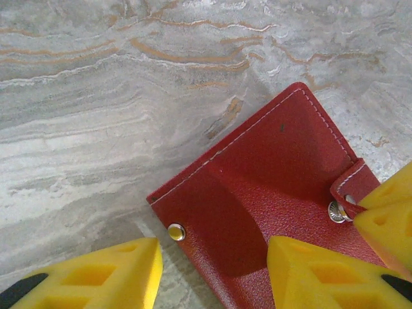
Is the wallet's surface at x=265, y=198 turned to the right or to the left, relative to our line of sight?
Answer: right
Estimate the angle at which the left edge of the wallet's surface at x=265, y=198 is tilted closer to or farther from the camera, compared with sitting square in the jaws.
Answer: closer by 12 degrees
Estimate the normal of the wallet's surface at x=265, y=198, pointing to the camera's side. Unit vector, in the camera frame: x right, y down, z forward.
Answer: [0.19, -0.10, -0.98]
